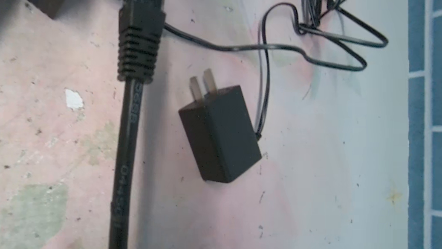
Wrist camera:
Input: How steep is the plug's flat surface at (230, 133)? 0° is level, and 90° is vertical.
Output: 0 degrees
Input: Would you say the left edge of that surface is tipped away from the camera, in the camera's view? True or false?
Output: False
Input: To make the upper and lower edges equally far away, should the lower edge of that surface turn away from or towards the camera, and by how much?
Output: Turn it away from the camera by 2 degrees
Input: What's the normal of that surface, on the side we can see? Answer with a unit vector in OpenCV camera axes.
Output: x=0.72, y=-0.04, z=-0.70
